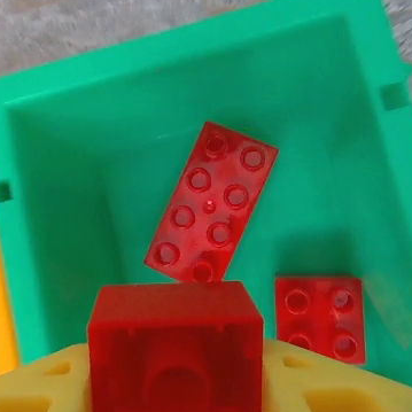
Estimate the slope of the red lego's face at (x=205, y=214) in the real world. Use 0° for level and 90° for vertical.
3 deg
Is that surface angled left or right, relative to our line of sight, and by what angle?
4 deg left
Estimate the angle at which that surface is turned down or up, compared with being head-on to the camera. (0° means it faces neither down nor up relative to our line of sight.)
0 deg
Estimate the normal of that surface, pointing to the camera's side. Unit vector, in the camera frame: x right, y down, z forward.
x=-0.07, y=-0.02, z=-1.00
